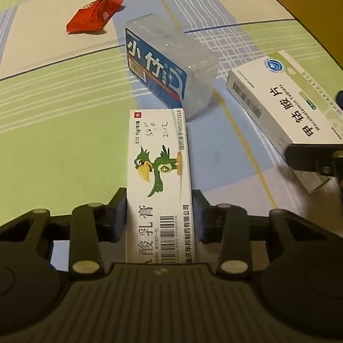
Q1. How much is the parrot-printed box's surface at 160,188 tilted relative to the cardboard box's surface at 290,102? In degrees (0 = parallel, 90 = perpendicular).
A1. 4 degrees

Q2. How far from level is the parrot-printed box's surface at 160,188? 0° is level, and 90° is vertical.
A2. 1 degree

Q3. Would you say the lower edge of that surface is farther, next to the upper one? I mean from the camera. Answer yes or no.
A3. No

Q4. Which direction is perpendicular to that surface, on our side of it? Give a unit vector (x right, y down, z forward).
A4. [0.02, -0.35, -0.94]

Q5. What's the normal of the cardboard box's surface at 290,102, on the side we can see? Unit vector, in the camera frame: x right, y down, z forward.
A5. [-0.05, -0.35, -0.93]

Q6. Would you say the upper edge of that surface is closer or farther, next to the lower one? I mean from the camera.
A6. Farther

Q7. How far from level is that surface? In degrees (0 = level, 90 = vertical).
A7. 5 degrees

